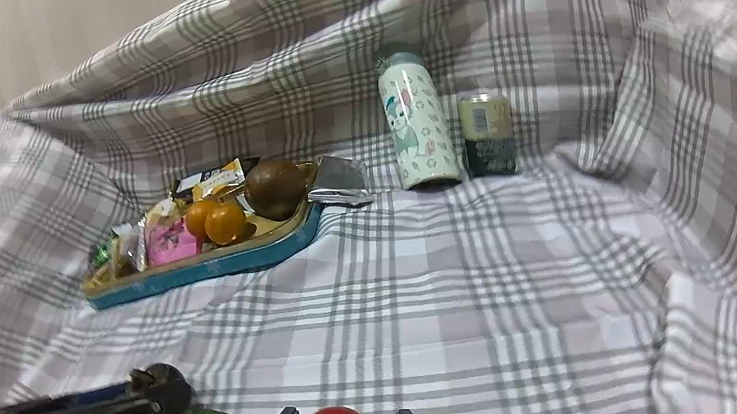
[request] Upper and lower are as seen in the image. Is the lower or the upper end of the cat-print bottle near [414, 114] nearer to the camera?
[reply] The lower end
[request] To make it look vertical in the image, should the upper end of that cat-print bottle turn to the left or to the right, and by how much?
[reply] Turn it to the right by 16°
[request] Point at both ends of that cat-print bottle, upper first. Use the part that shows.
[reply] [393, 44] and [432, 185]
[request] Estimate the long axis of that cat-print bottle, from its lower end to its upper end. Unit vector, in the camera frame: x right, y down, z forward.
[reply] x=-0.17, y=-0.94, z=0.30
